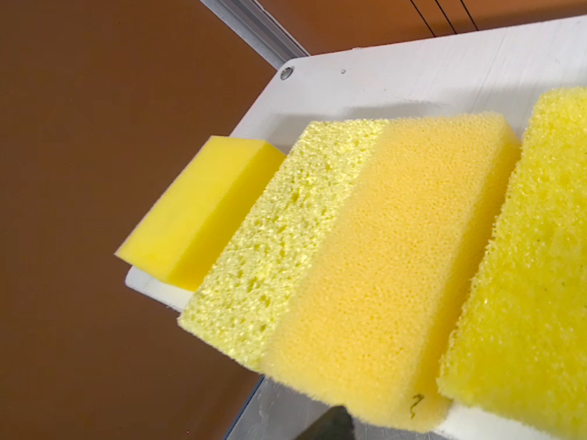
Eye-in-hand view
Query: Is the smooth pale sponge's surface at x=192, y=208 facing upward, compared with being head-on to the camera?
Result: Yes
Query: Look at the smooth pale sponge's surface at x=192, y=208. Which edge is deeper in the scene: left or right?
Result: The left edge
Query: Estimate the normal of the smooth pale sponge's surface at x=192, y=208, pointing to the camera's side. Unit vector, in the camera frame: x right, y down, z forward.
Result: (-0.72, -0.48, -0.50)
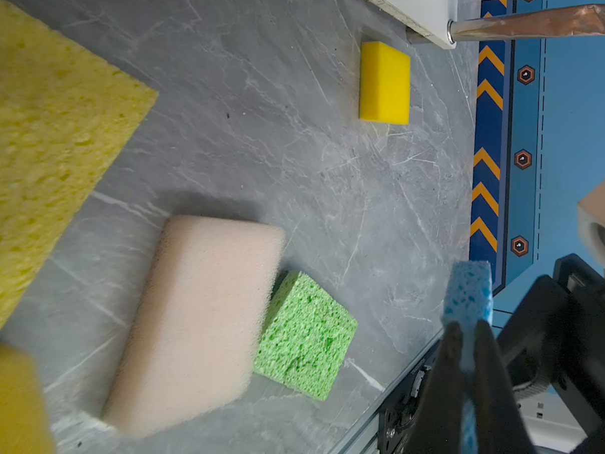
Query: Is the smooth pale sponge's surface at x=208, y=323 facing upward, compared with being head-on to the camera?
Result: No
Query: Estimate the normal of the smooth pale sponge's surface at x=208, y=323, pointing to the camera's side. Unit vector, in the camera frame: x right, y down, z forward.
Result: (0.67, 0.15, -0.73)
